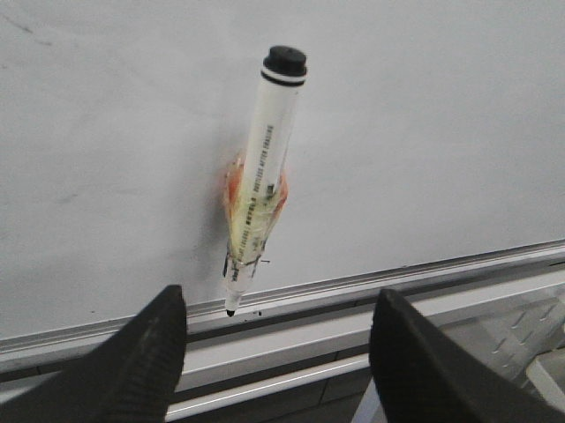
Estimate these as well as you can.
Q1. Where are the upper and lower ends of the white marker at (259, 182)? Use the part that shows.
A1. (288, 47) and (231, 315)

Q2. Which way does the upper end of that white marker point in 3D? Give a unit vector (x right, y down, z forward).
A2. [0.20, -0.74, -0.64]

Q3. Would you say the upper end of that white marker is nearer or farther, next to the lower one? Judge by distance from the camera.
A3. nearer

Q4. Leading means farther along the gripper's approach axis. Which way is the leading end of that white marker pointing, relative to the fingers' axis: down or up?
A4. down

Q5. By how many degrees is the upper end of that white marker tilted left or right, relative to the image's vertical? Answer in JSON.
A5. {"direction": "right", "degrees": 12}

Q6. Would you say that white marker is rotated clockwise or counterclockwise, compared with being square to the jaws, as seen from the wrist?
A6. clockwise

